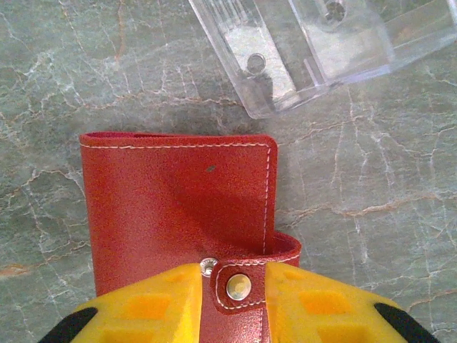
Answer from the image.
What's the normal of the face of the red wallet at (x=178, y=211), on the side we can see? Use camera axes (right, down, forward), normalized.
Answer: (0.06, 0.26, -0.96)
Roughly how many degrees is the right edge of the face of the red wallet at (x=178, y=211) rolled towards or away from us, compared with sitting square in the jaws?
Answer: 4° away
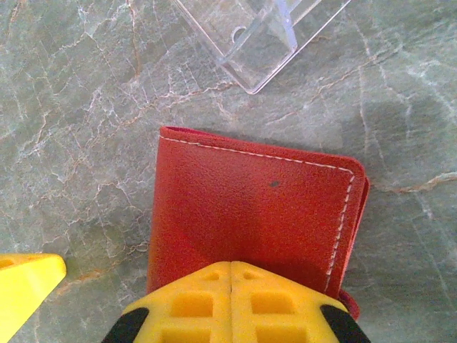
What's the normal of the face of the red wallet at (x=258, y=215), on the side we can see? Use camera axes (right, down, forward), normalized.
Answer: (-0.35, 0.12, -0.93)
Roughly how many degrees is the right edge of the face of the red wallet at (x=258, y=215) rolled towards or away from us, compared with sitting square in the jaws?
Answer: 20° towards
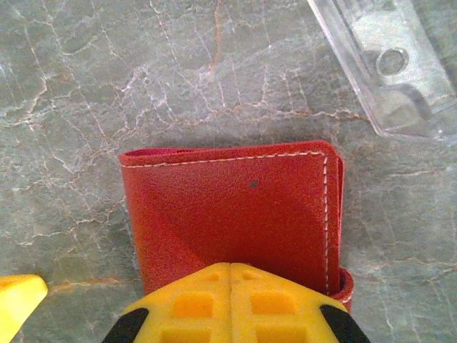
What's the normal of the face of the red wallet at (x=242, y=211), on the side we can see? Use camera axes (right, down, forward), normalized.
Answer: (-0.21, 0.24, -0.95)
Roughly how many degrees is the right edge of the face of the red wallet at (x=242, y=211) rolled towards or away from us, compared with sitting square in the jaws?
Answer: 12° towards
